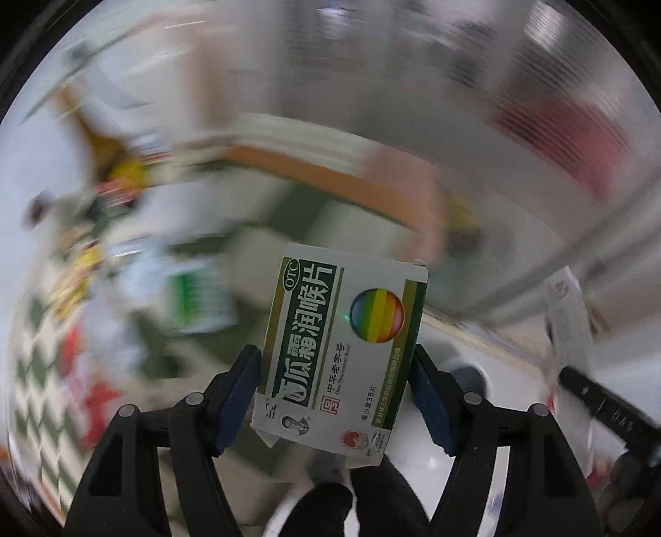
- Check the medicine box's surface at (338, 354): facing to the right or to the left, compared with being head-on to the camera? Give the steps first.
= Normal (right, down, forward): x=-0.19, y=-0.22, z=-0.96
Result: Left
